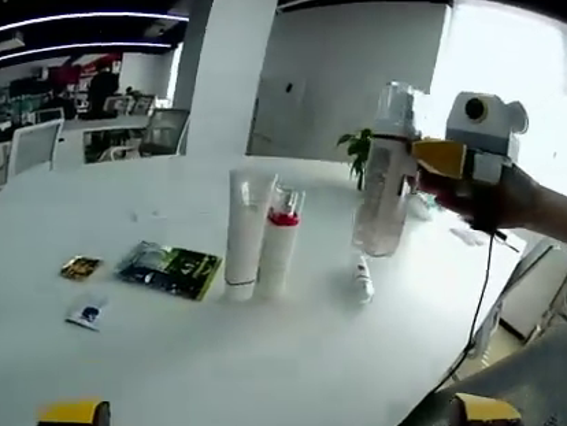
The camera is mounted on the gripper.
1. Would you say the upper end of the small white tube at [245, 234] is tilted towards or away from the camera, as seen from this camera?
Towards the camera.
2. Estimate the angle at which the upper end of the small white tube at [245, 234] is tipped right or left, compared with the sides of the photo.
6 degrees right.
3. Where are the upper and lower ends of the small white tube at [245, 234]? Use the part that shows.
[253, 169] and [238, 300]
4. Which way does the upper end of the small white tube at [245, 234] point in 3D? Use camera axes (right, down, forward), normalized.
(0.16, -0.93, -0.34)
